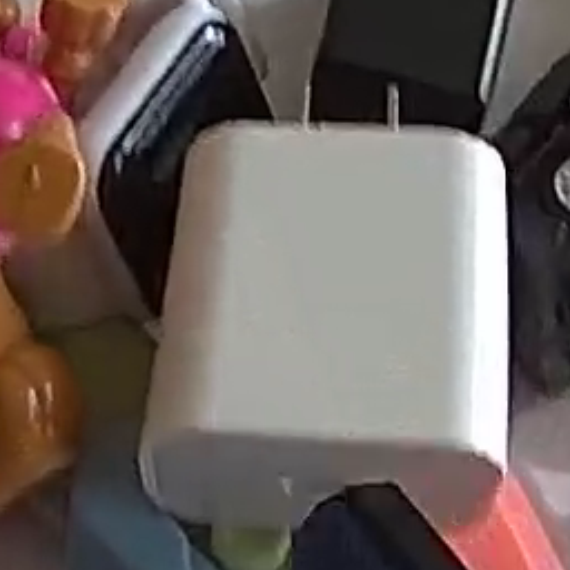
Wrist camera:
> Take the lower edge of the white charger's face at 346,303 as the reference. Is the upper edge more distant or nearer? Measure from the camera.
More distant.
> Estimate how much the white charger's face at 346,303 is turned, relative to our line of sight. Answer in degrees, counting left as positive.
-5
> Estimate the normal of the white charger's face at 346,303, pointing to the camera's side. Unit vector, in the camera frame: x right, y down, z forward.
[0.04, -0.49, -0.87]
